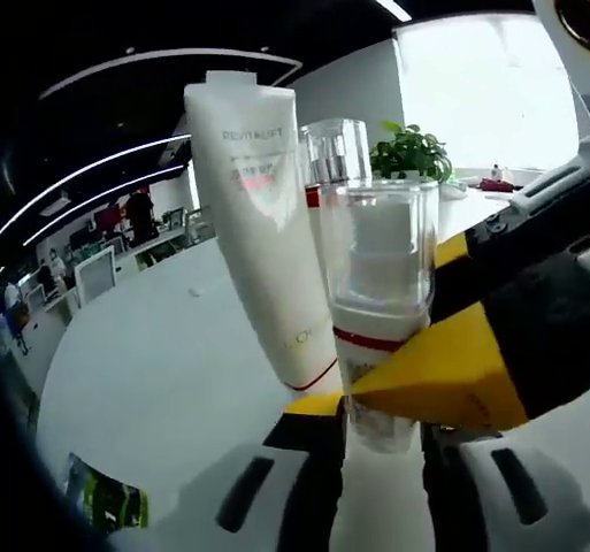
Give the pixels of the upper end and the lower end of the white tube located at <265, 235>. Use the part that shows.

<245, 69> and <318, 396>

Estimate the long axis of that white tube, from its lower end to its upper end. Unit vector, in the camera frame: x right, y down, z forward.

x=-0.25, y=-0.93, z=-0.28

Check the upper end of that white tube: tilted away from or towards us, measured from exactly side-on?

Towards

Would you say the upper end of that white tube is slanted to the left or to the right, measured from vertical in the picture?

Left

